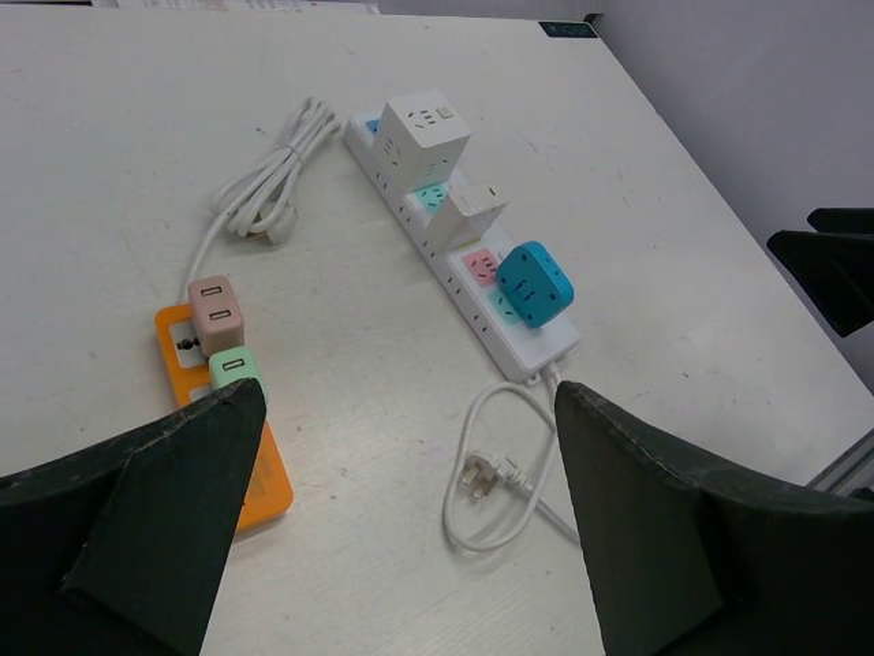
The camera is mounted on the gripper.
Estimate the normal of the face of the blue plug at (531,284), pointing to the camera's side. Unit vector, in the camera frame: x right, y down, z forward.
x=-0.73, y=0.36, z=-0.58
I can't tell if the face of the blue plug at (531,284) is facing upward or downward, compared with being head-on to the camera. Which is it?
downward
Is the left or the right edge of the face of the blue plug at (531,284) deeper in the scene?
the left edge
